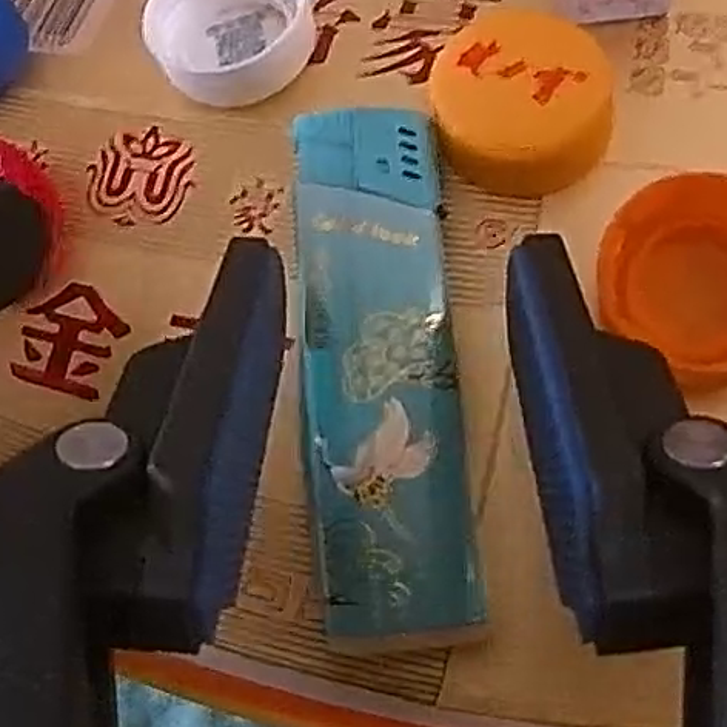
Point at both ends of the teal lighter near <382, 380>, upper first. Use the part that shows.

<359, 109> and <408, 648>

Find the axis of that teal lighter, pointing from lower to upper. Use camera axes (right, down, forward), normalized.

[-0.07, -0.95, 0.29]

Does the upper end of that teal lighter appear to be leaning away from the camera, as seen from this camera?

Yes

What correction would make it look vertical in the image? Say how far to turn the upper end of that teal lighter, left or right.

Turn it 5 deg right

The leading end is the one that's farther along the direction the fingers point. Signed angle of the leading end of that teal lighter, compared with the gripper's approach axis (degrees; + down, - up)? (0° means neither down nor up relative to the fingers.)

-38

